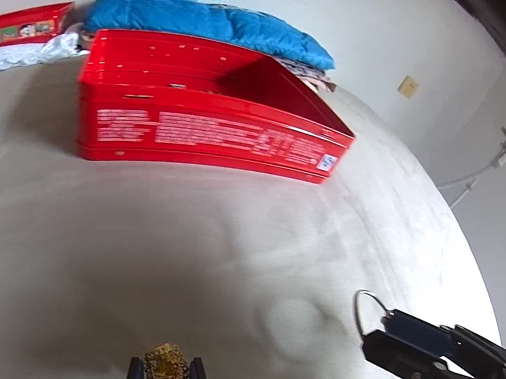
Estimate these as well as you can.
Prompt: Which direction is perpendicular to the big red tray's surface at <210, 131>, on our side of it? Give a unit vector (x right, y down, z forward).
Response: x=0.30, y=0.68, z=-0.67

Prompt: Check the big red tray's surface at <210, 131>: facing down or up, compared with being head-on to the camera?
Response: down

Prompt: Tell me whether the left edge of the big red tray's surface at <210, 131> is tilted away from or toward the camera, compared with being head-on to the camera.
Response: toward

